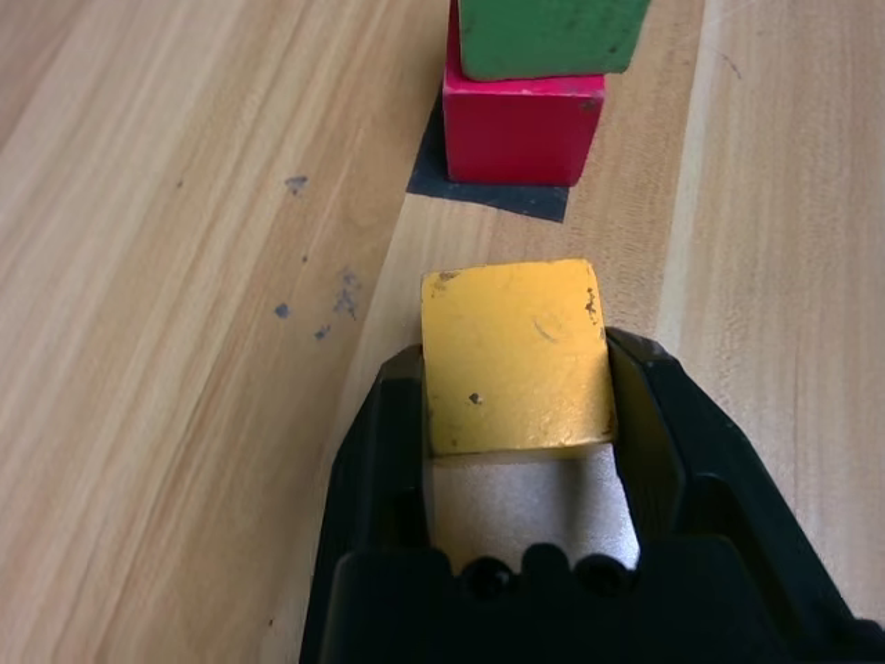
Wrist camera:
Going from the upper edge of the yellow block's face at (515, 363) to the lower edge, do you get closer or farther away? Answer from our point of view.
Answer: Closer
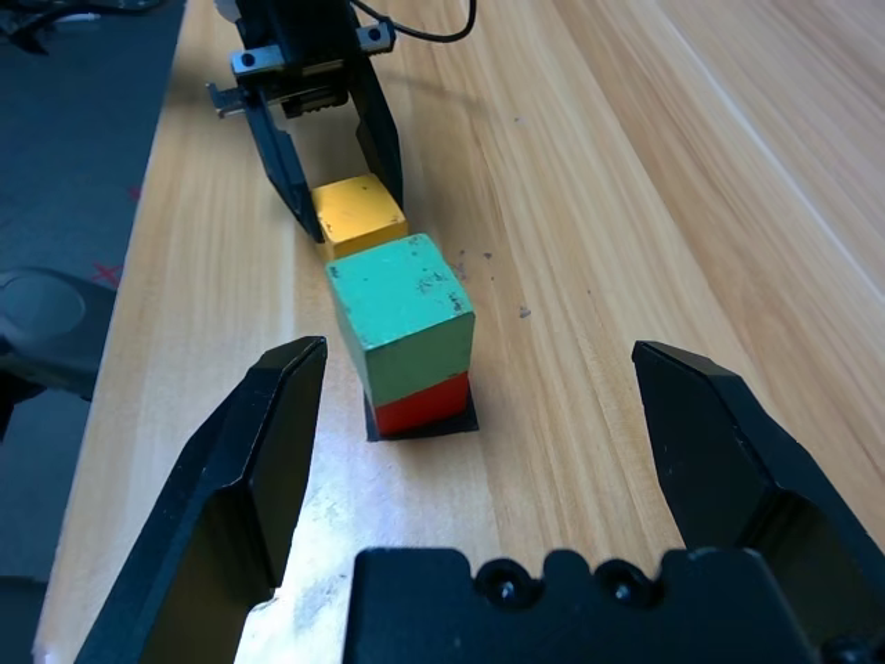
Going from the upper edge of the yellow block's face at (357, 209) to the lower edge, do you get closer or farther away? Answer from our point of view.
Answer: Closer
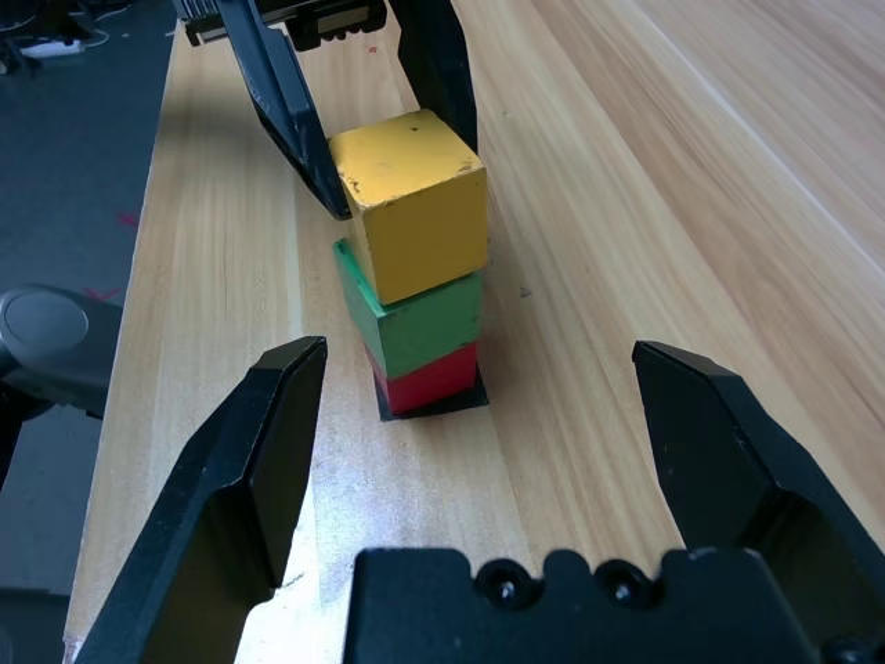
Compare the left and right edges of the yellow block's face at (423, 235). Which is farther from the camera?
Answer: The right edge
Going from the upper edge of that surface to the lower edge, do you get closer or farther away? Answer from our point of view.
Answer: Farther away
